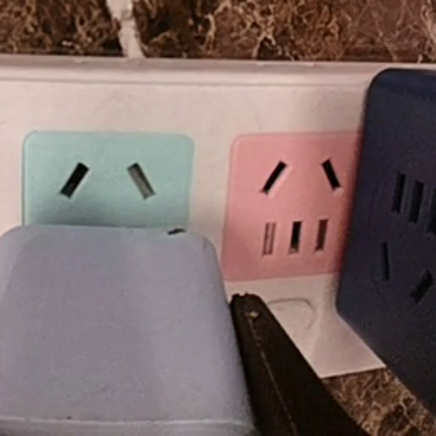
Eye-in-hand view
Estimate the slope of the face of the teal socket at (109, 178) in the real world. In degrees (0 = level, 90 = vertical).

0°

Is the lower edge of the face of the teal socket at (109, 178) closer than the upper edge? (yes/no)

No

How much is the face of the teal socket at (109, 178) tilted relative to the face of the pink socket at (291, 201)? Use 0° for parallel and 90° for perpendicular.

1°

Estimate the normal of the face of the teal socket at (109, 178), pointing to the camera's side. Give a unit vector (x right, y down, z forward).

x=0.26, y=0.36, z=-0.90

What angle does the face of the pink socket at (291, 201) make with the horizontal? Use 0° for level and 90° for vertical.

1°

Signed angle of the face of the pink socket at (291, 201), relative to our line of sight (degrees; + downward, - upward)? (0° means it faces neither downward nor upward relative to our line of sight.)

22

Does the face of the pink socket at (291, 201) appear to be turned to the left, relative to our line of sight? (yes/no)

No

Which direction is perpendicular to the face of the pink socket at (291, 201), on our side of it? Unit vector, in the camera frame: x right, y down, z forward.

x=0.26, y=0.38, z=-0.89

